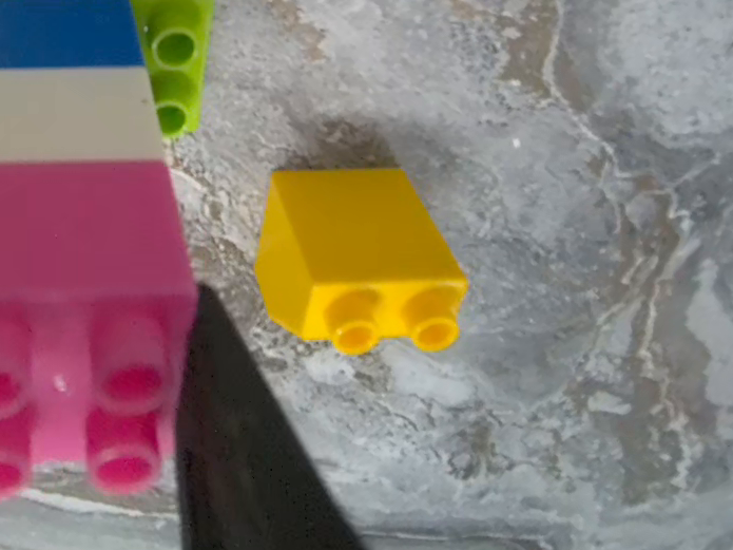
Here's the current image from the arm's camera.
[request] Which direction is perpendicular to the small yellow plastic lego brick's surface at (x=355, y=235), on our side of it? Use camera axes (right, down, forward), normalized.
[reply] x=0.25, y=-0.62, z=-0.74
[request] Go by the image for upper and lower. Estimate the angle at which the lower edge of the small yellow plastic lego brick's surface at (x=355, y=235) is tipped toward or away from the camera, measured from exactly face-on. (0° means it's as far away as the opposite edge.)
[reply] Toward the camera by 42°
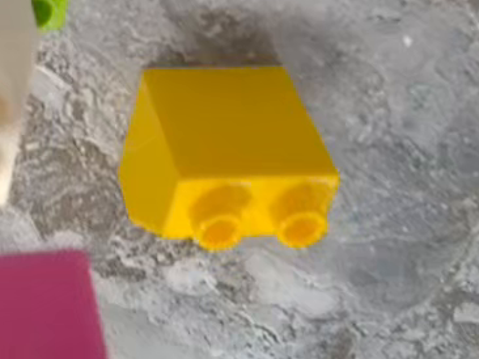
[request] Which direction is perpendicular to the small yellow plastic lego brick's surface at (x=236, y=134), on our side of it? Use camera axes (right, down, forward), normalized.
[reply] x=0.26, y=-0.67, z=-0.70
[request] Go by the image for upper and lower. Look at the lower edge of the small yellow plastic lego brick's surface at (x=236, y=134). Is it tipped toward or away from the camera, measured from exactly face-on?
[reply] Toward the camera
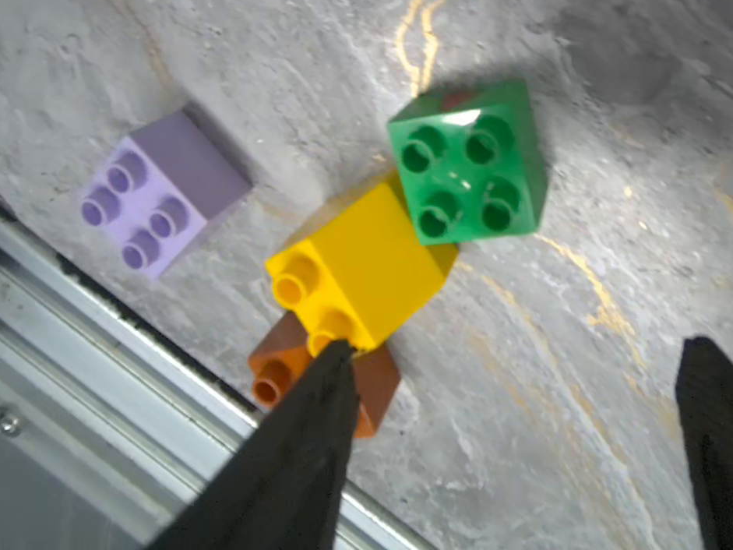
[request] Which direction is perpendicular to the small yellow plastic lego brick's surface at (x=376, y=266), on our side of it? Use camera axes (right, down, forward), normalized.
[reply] x=0.17, y=0.24, z=-0.96
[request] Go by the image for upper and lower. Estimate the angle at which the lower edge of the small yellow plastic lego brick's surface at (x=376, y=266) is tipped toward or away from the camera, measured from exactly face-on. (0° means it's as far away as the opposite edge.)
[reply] Away from the camera by 13°
